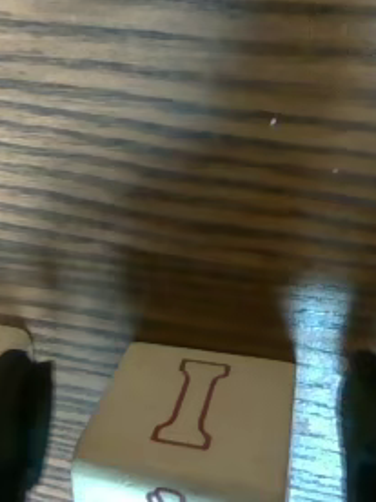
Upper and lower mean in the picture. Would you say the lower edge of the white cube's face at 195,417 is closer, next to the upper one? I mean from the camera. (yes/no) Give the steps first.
Normal (right, down, forward): [0.02, -0.90, -0.44]
Result: yes
